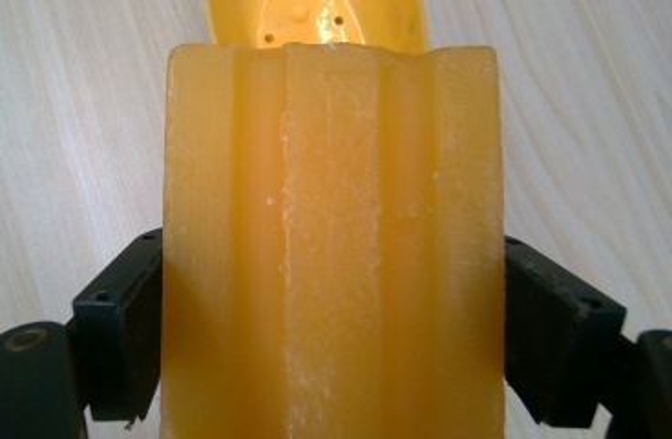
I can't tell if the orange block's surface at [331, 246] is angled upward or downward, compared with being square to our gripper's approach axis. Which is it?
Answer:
Upward.
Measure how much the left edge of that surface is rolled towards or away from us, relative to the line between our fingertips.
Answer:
Away from us by 2 deg.
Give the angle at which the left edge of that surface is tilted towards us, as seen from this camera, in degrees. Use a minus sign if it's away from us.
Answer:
5
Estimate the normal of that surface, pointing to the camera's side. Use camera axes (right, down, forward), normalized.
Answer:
x=0.10, y=-0.04, z=-0.99
